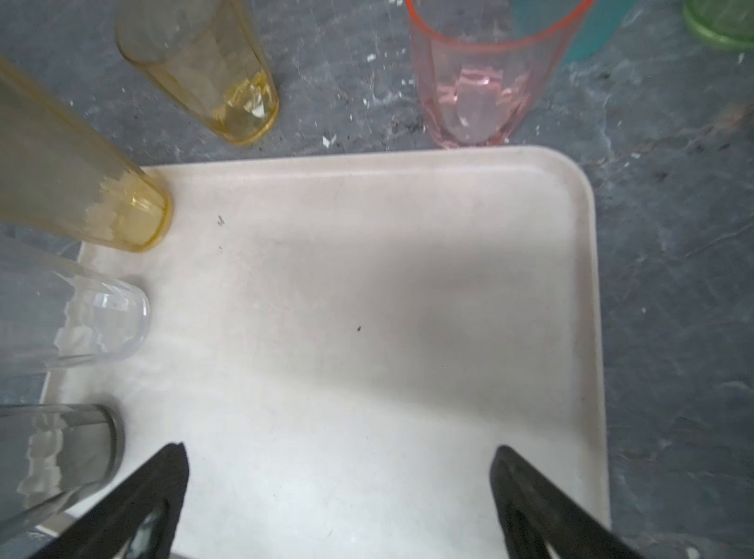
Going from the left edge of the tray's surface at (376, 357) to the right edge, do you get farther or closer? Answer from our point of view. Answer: closer
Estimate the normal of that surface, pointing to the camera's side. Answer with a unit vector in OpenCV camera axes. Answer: [-0.15, -0.22, -0.96]
